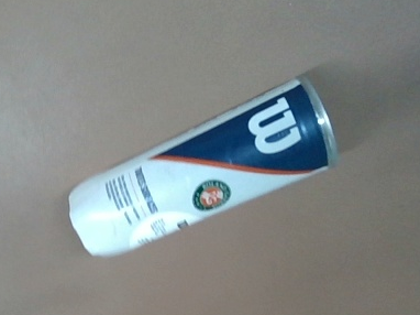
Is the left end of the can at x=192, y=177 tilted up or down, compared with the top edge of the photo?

down

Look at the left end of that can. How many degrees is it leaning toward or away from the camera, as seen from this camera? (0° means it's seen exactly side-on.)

5° away

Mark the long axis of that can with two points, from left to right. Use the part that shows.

x=76, y=232 and x=327, y=114

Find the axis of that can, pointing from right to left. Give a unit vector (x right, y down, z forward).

[-0.91, 0.42, 0.02]

